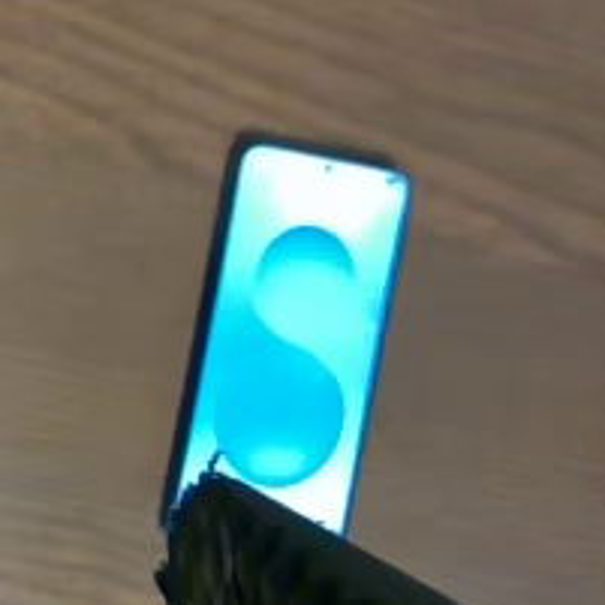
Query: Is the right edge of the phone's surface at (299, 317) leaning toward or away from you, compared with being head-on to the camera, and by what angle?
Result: 37 degrees away from me
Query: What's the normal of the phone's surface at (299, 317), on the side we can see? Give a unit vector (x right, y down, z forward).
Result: (0.60, 0.13, -0.79)
